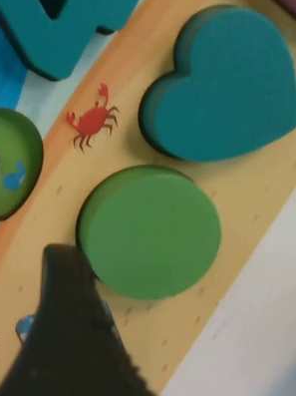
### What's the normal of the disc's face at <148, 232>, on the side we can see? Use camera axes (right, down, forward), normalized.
x=0.26, y=0.30, z=-0.92

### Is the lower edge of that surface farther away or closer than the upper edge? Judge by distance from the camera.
farther away

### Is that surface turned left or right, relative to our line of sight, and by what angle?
right by 16 degrees

